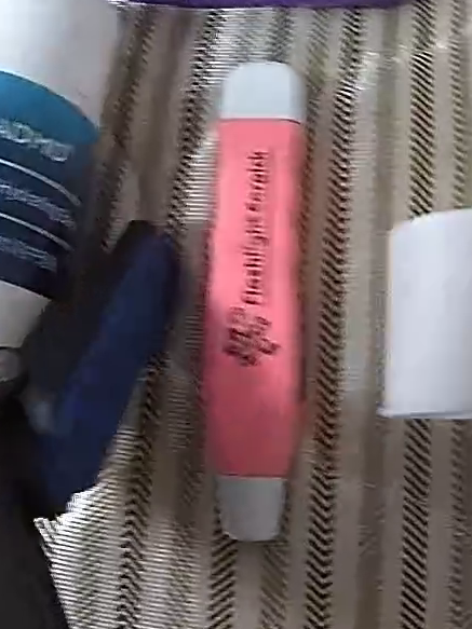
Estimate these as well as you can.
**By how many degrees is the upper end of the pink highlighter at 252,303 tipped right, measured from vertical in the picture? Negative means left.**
1

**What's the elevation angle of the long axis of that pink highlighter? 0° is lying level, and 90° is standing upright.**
4 degrees

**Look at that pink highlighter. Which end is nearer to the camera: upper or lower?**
The lower end

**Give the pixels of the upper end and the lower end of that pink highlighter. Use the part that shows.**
261,63 and 252,541

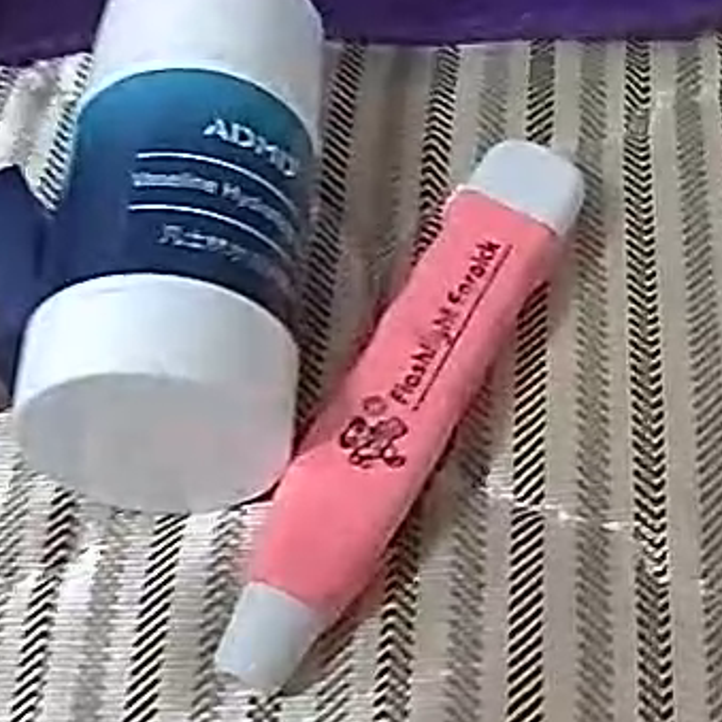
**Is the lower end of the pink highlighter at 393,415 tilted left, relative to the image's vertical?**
Yes

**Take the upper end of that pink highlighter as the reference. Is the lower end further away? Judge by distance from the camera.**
No

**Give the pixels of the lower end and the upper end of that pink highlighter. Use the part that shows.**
243,686 and 548,147

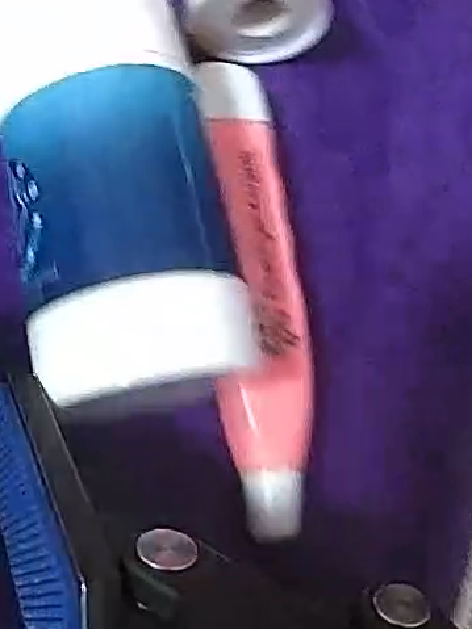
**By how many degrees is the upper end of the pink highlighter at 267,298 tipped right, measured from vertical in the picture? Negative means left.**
-5

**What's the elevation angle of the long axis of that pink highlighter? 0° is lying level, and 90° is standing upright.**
0 degrees

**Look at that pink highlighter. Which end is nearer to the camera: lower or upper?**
The lower end

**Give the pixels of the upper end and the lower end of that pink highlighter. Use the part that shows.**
233,58 and 276,540

